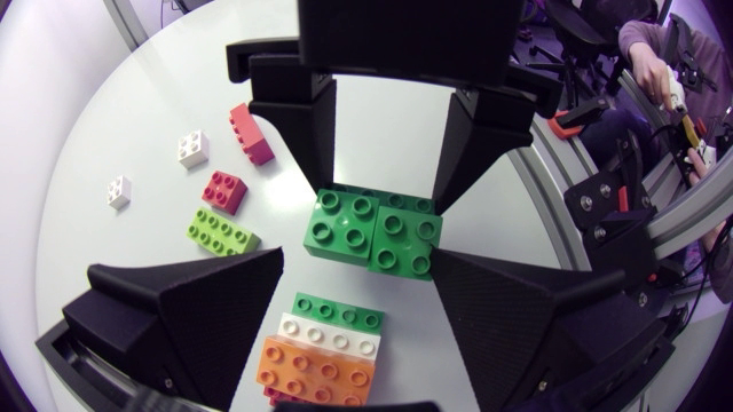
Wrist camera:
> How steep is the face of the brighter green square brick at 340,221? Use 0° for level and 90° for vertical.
2°
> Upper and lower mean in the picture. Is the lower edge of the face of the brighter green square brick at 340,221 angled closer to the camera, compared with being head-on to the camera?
yes
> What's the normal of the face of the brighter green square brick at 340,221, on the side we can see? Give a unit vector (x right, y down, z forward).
x=0.01, y=-0.41, z=-0.91
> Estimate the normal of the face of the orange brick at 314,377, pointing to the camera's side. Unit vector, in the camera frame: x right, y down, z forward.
x=-0.01, y=-0.41, z=-0.91
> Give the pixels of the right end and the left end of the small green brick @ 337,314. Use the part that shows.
382,324 and 294,302
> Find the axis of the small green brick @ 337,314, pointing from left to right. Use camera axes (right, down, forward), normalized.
x=0.98, y=0.19, z=-0.10
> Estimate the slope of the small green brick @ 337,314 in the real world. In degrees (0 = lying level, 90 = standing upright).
0°
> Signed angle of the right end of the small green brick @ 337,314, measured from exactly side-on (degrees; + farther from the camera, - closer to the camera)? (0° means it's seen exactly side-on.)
-7
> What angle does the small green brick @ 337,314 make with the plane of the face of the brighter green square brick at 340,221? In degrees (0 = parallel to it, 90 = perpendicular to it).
1°
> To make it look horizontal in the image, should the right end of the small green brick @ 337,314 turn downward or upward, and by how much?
turn it up by 14°
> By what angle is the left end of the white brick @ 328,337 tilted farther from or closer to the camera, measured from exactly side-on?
farther by 7°
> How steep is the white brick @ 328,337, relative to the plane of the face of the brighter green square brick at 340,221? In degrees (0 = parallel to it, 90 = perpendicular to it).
1°
